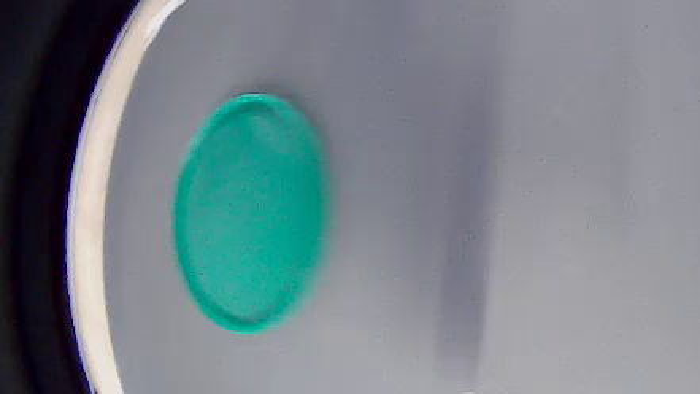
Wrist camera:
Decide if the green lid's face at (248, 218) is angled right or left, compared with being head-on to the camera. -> Left.
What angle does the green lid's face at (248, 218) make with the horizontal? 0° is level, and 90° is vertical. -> 1 degree.
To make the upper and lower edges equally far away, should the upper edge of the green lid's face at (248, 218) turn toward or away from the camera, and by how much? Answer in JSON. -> {"turn": "toward", "degrees": 4}
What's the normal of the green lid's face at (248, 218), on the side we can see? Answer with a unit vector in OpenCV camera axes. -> (-0.39, -0.10, -0.91)
